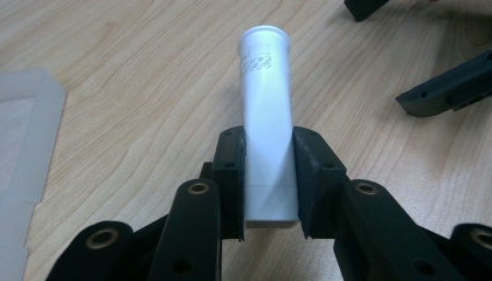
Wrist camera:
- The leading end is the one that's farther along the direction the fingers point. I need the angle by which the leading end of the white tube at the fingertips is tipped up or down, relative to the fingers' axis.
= Up by 60°
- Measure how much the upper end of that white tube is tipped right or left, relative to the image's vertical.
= Left by 3°
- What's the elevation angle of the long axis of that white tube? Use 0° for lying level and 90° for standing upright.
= 16°
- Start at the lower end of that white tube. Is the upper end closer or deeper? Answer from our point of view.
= Deeper
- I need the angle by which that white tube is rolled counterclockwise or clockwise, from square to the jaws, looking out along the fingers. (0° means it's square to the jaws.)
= Counterclockwise by 2°
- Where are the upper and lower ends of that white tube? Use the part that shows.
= 262,25 and 272,227
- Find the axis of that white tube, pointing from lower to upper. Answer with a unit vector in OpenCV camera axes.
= x=-0.03, y=-0.98, z=0.21
